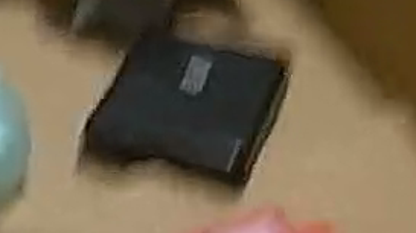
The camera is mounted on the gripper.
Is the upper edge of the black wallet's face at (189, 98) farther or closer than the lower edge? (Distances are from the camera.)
farther
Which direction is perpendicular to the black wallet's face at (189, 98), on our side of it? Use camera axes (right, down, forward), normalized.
(0.09, -0.79, -0.60)
